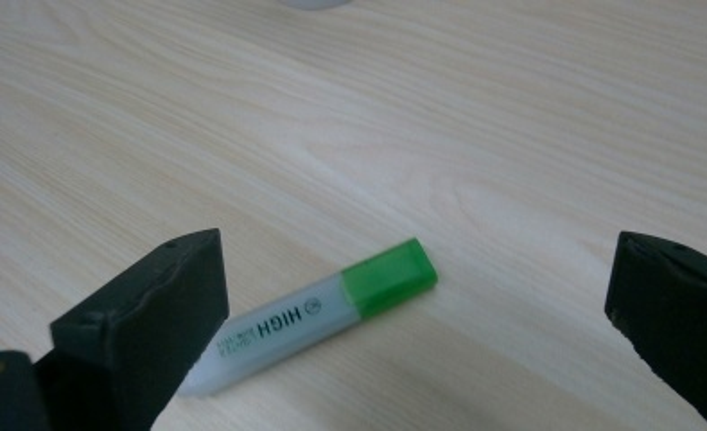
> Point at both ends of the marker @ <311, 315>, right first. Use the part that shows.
<428, 259> and <173, 380>
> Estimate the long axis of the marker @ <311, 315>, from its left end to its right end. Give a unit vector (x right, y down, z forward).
[0.91, -0.39, 0.15]
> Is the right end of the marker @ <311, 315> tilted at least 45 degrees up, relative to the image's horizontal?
No
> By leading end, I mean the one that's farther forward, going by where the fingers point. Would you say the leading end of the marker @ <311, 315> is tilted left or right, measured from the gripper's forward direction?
Right
